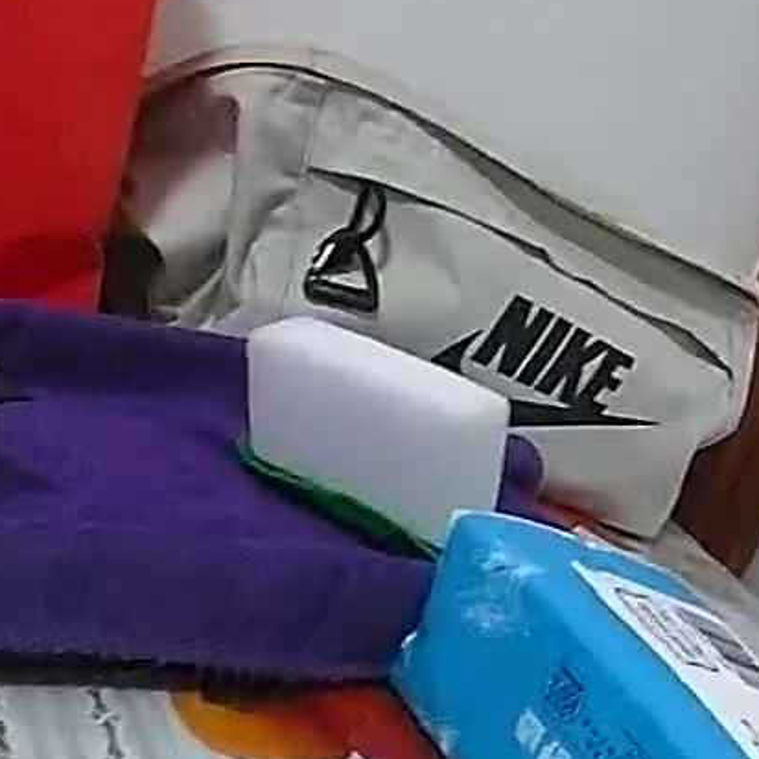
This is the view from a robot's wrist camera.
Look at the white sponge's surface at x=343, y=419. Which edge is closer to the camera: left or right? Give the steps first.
Normal (right, down, forward): x=-0.56, y=0.22, z=-0.80
Result: the right edge

